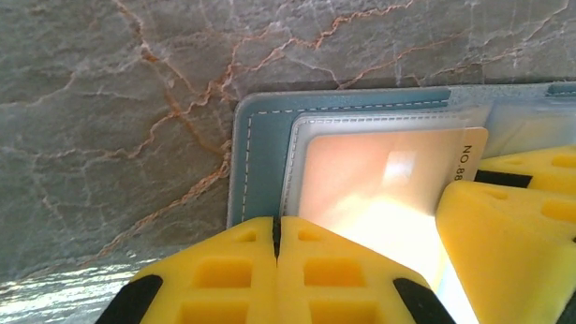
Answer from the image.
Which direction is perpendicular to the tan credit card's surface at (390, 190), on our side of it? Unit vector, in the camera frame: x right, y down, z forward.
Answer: x=0.30, y=0.50, z=-0.81
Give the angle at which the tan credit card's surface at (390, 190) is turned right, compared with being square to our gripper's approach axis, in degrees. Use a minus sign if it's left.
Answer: 16
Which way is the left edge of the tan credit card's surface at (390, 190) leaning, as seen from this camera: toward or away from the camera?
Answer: toward the camera
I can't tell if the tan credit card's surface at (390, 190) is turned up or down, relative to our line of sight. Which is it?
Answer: down
